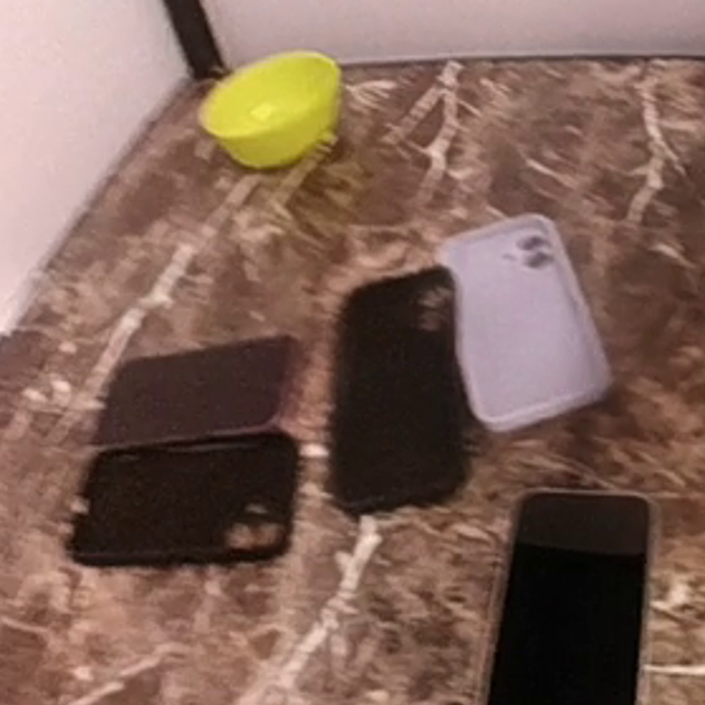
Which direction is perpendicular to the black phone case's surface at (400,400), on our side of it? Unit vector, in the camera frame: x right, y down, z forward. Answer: x=-0.36, y=-0.61, z=-0.71
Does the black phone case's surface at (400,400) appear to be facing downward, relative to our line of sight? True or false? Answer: False.
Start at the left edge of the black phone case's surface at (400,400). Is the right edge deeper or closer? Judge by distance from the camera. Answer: Closer.
